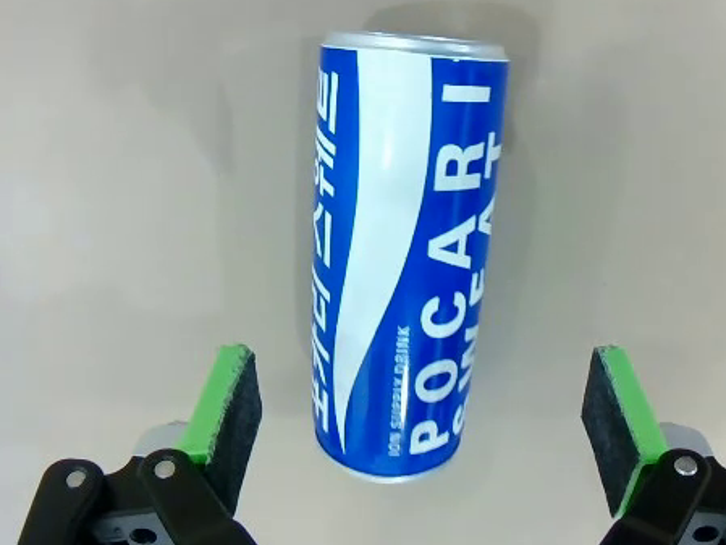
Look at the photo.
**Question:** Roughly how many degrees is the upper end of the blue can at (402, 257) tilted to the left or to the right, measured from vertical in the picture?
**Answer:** 3 degrees to the right

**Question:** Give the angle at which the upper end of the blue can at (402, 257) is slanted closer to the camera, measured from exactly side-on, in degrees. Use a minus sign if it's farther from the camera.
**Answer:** 23

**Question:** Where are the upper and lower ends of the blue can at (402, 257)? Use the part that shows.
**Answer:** (414, 35) and (393, 480)

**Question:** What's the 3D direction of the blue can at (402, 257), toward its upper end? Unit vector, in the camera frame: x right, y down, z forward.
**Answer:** [0.02, -0.93, -0.37]

